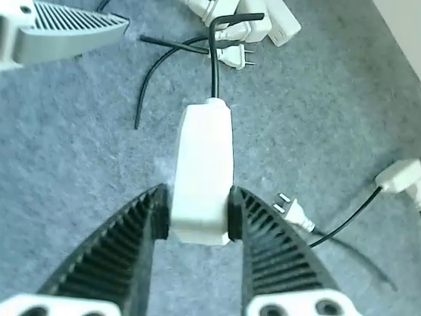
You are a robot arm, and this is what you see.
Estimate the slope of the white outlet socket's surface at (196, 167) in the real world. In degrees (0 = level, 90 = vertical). 36 deg
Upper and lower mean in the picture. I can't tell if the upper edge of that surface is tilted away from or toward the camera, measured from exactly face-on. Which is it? Away from the camera
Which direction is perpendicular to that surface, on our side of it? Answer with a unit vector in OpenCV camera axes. (0.01, -0.61, -0.79)
